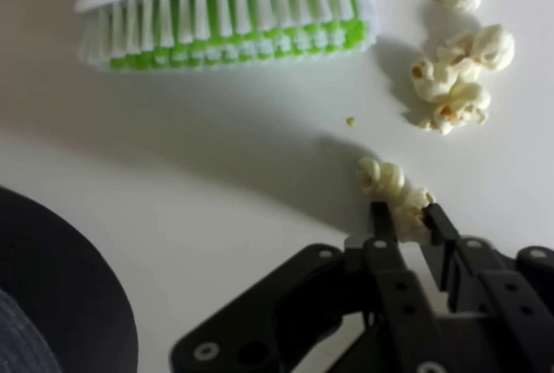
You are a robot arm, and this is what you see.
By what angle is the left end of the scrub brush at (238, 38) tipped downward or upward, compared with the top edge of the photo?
2° downward
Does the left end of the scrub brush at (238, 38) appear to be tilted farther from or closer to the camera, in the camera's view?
farther from the camera
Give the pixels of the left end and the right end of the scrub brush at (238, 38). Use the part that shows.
(76, 44) and (378, 32)
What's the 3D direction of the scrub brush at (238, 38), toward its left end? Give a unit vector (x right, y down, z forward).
x=-0.99, y=0.06, z=0.11
